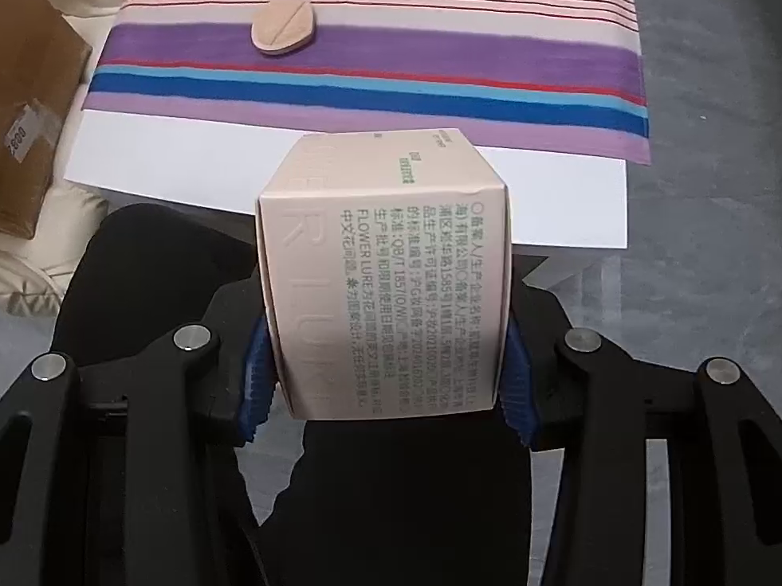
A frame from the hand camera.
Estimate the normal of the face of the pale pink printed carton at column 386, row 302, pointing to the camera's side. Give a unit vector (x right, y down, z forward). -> [0.03, 0.45, -0.89]
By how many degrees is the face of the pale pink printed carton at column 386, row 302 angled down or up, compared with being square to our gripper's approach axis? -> 8 deg up
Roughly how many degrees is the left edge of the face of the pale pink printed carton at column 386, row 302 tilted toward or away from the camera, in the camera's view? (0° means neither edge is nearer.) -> 1 deg toward
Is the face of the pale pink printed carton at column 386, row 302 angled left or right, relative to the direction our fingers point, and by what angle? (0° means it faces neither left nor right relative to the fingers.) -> 0 deg
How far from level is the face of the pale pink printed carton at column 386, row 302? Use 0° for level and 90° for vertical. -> 32 deg
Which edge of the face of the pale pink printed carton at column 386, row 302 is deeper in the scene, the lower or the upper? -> Lower
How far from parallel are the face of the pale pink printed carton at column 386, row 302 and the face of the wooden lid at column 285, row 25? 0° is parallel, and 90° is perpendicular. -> 36 deg
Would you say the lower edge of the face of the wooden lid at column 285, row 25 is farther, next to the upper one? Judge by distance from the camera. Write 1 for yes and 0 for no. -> 0
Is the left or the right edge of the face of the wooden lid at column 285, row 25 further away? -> Left
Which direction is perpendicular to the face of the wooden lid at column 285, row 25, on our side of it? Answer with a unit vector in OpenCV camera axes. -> [-0.07, -0.15, -0.99]
